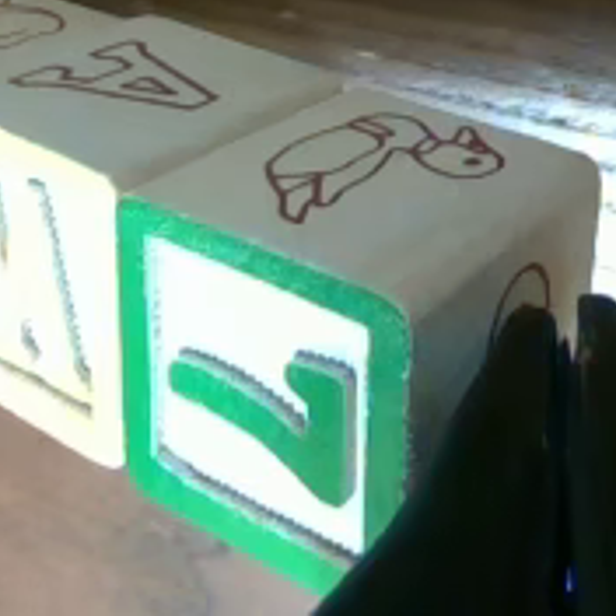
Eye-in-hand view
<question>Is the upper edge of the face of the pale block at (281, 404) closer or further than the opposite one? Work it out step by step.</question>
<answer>Normal (right, down, forward): [-0.61, 0.40, -0.68]
Result: Closer</answer>
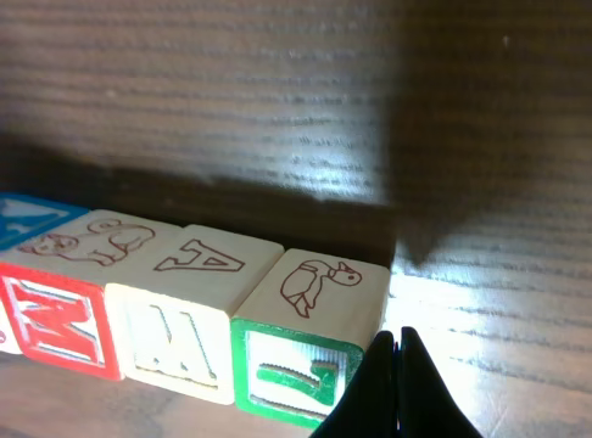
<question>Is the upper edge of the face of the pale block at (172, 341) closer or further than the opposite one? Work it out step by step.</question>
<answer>Normal (right, down, forward): [-0.38, 0.32, -0.87]
Result: Closer</answer>
